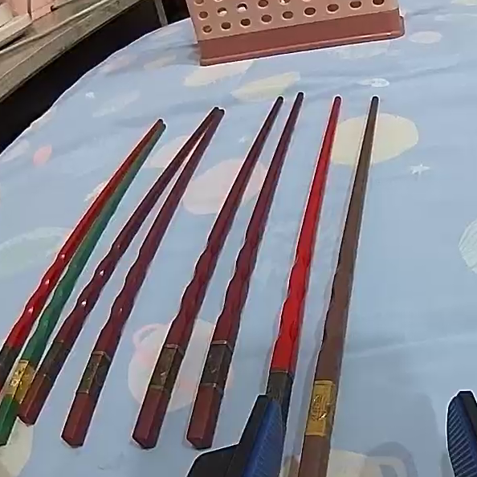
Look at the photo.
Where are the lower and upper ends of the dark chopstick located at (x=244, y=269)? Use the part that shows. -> (x=197, y=448) and (x=302, y=92)
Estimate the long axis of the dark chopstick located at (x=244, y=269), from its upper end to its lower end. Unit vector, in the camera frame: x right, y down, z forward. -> [-0.22, 0.66, -0.71]
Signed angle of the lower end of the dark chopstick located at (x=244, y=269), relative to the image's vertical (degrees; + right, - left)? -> -16
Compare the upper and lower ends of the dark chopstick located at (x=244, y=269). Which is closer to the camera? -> the lower end
